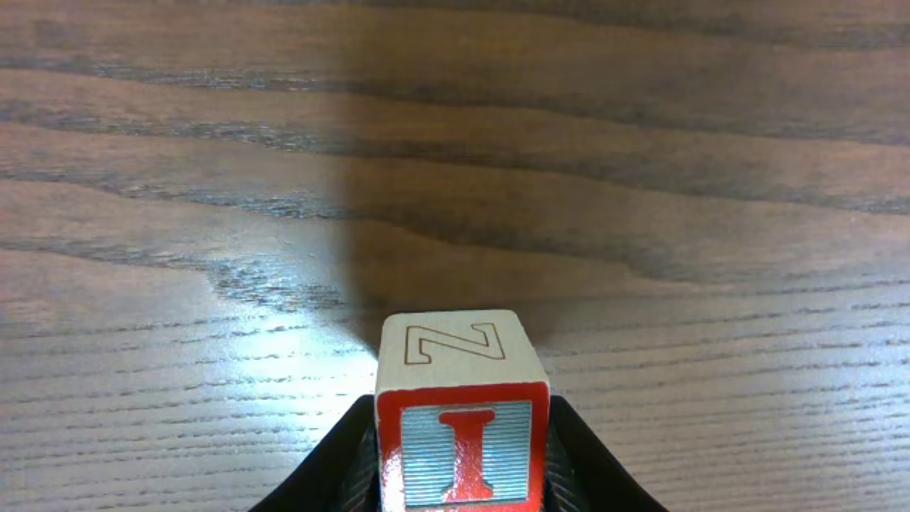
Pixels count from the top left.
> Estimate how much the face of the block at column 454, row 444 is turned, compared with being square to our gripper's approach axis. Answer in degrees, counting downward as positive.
-12
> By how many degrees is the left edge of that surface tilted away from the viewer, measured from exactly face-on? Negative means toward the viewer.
-7
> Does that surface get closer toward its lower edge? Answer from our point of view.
No
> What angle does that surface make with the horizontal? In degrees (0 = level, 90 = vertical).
4 degrees
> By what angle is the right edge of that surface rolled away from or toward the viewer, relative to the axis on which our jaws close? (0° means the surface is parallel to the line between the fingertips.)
6 degrees away
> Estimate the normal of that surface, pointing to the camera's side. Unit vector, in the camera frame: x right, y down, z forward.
(0.10, 0.25, -0.96)
